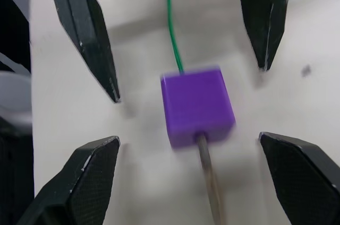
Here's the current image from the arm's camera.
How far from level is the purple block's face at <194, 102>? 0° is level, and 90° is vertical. 3 deg
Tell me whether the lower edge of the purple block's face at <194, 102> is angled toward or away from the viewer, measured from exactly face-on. Toward the viewer
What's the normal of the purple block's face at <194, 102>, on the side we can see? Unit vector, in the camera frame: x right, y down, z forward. (-0.07, -0.40, -0.91)
